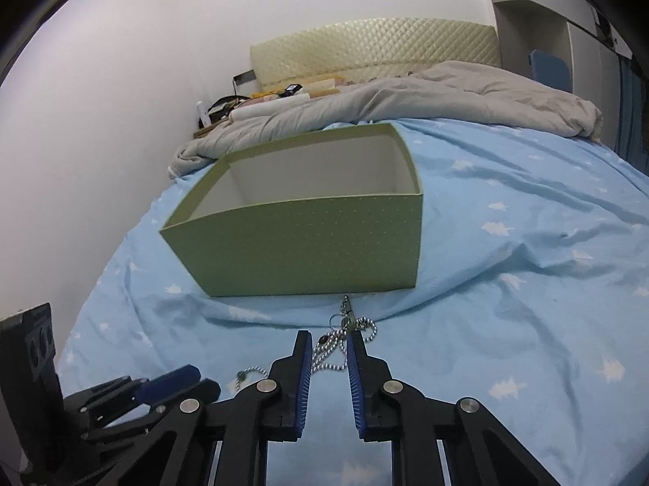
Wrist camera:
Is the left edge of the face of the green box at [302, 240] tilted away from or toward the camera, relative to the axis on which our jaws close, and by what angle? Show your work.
Normal (right, down, forward): (-0.13, 0.64, -0.76)
Line between the fingertips: (1.00, 0.00, 0.00)
Result: 7 degrees away
